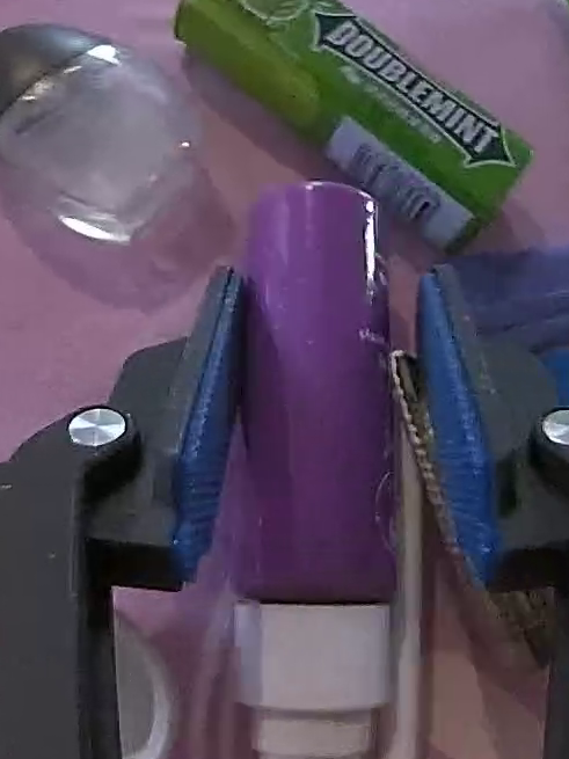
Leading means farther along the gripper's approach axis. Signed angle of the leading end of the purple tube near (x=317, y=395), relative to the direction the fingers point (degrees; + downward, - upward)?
-44
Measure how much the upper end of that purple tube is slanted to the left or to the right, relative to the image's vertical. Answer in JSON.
{"direction": "right", "degrees": 1}
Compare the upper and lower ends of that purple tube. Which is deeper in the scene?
upper
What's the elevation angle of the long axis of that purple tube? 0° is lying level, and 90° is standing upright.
8°
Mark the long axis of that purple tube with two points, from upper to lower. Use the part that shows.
(x=322, y=182) and (x=311, y=605)
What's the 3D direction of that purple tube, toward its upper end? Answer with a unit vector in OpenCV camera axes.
[0.04, -0.98, 0.18]
